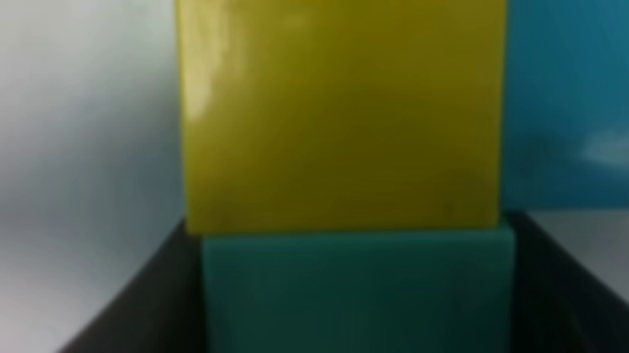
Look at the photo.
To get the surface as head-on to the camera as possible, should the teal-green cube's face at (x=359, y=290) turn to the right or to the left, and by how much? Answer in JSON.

{"turn": "left", "degrees": 4}

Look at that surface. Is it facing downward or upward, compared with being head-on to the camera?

Down

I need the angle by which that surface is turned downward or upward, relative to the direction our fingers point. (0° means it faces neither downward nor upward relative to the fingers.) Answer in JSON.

{"direction": "up", "degrees": 6}

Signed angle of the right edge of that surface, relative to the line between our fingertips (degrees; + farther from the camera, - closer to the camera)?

-1

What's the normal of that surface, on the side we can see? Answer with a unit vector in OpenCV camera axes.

(0.00, 0.43, -0.90)

